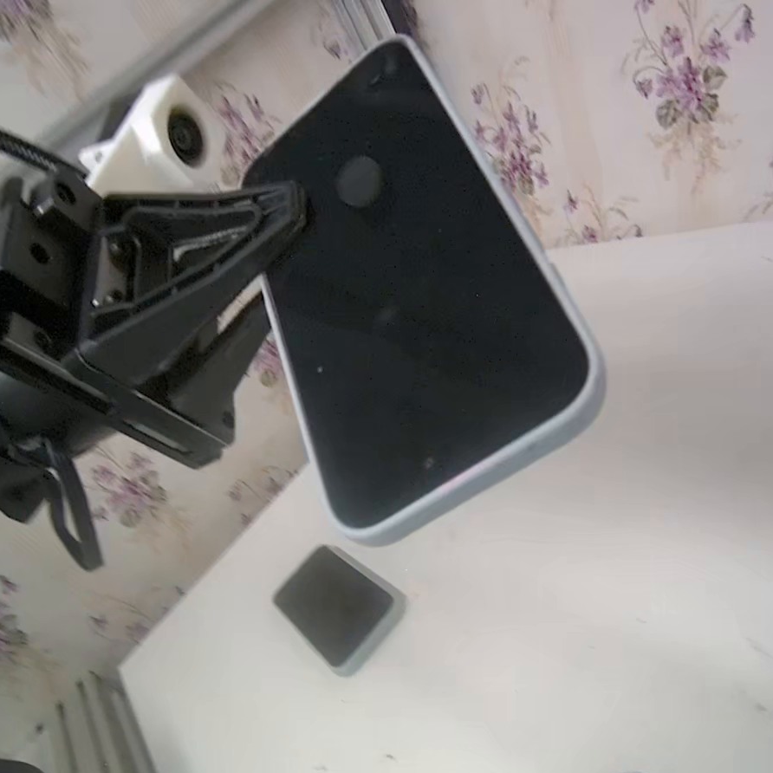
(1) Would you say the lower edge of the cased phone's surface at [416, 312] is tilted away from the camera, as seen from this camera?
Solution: No.
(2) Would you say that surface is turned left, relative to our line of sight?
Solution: Yes.
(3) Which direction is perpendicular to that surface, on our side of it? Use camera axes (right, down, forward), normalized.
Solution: (-0.50, -0.43, -0.76)
